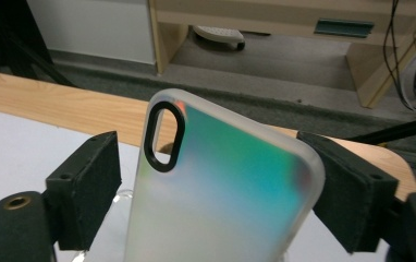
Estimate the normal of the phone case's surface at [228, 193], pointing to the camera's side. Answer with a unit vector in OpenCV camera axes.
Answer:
x=-0.42, y=0.26, z=-0.87
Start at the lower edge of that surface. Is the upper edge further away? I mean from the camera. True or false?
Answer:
false
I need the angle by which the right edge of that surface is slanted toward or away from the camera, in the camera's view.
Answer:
toward by 24 deg
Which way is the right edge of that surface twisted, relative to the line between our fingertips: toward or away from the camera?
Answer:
toward
